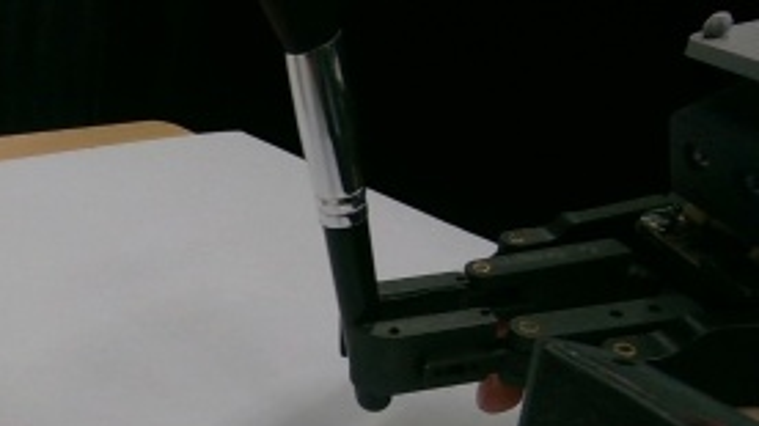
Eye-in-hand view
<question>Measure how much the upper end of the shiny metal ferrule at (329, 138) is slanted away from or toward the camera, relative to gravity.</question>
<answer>toward by 12°</answer>
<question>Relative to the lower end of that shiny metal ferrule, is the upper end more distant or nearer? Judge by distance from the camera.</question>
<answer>nearer</answer>
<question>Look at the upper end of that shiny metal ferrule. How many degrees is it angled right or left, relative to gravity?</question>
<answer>left by 28°</answer>
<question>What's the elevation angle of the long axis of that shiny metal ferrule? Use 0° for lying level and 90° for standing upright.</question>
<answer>61°</answer>
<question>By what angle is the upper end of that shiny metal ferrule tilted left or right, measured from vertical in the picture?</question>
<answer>left by 11°</answer>
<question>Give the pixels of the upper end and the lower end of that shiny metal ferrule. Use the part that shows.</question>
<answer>(310, 43) and (345, 227)</answer>
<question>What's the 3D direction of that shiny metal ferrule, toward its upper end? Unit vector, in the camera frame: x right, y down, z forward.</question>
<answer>x=-0.15, y=-0.86, z=-0.49</answer>
